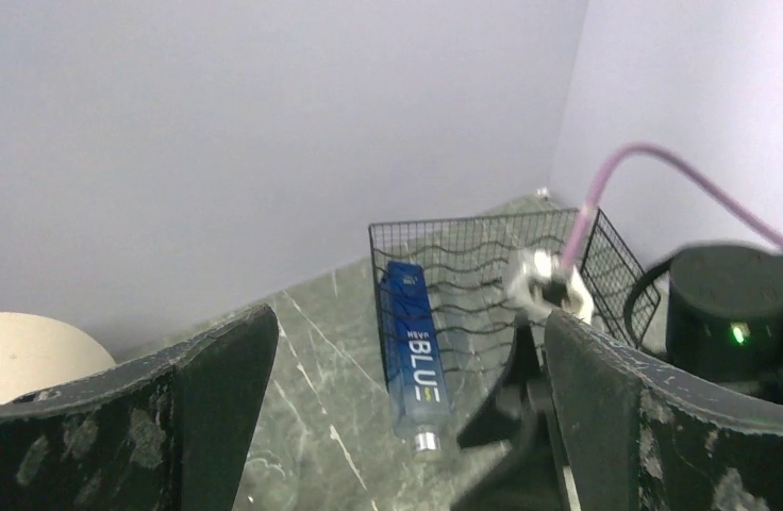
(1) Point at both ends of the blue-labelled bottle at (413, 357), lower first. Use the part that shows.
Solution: (426, 460) and (400, 261)
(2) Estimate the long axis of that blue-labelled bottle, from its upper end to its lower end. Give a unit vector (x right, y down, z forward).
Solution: x=0.07, y=0.67, z=-0.74
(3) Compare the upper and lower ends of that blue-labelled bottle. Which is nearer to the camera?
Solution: lower
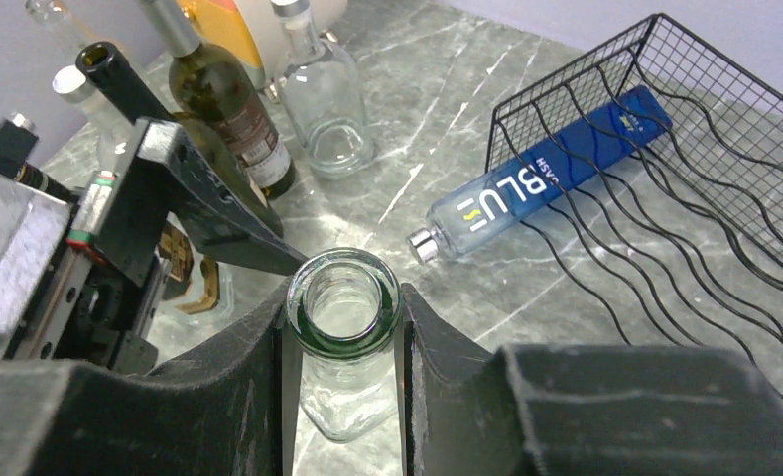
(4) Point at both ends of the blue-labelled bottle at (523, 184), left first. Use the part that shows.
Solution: (413, 253) and (656, 99)
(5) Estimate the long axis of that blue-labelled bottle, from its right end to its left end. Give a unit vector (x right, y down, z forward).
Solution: x=-0.84, y=0.52, z=-0.16
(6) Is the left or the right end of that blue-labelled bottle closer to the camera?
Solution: left
